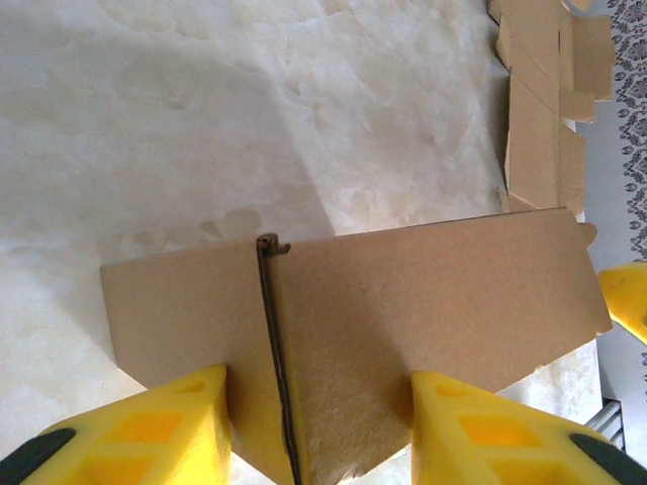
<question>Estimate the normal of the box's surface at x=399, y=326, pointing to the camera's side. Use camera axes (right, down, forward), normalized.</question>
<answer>x=0.59, y=-0.18, z=-0.79</answer>
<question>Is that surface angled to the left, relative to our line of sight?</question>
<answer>no</answer>
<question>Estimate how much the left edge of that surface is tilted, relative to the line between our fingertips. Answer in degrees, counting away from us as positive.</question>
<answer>-35</answer>
